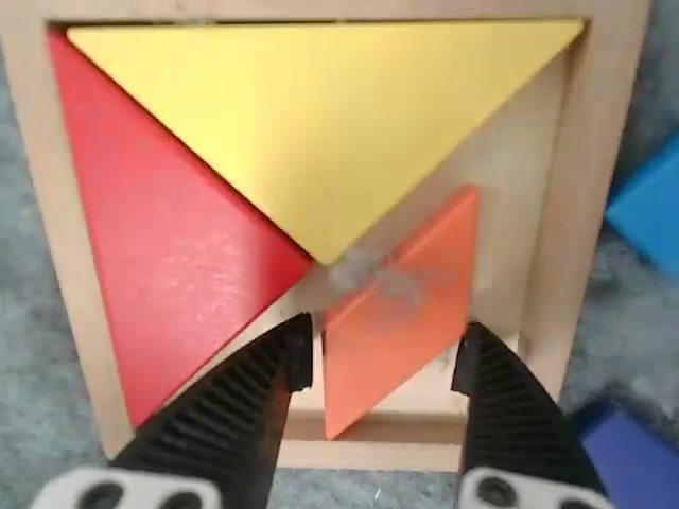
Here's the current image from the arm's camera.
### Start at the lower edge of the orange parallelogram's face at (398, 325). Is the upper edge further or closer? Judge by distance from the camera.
closer

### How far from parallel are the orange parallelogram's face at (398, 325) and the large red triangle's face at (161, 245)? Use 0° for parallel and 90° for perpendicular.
2 degrees

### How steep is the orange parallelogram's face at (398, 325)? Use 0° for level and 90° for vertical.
2 degrees

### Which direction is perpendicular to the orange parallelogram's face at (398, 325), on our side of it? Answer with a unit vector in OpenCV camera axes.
(-0.05, 0.41, -0.91)

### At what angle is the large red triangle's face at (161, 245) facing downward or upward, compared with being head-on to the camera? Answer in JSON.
{"direction": "down", "degrees": 24}

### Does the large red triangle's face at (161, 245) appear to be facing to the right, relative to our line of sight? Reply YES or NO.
NO

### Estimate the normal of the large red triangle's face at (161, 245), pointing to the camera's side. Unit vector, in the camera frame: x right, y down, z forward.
(-0.08, 0.40, -0.91)

